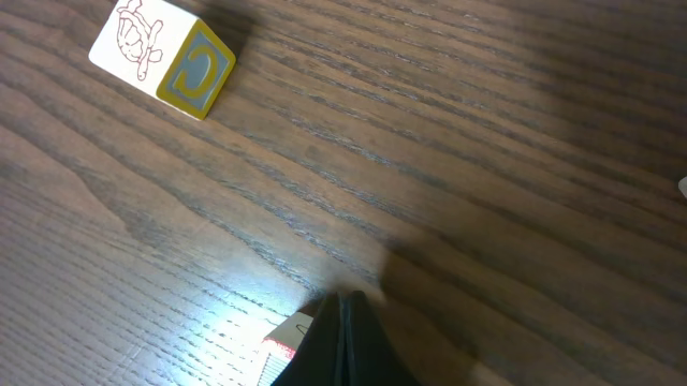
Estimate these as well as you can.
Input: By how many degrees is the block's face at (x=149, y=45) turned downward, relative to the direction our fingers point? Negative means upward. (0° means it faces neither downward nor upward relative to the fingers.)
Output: -30
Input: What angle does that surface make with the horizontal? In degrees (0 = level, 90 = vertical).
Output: 1 degree
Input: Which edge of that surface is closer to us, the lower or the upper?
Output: lower
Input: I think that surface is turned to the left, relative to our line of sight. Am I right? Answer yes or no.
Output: yes
